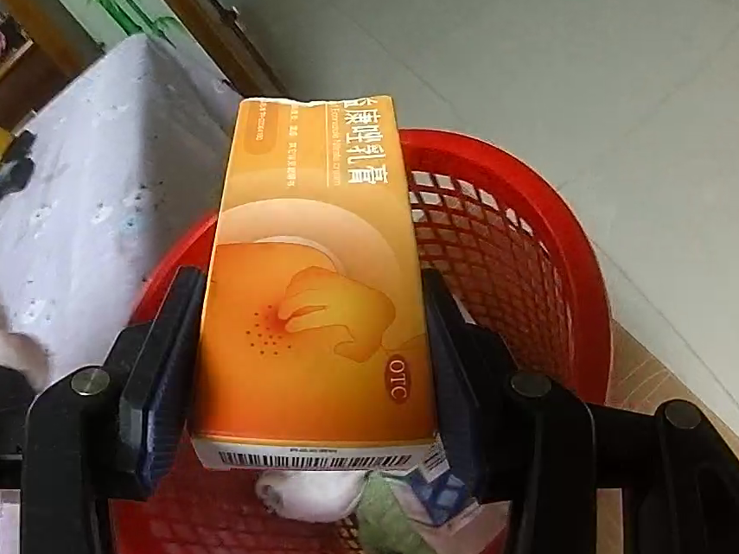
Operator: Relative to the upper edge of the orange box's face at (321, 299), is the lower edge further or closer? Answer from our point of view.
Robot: closer
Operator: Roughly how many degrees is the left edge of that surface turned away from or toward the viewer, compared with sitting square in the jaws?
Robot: 2° away from the viewer
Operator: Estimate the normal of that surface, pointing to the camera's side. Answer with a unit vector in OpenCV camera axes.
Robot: [0.07, -0.54, -0.84]
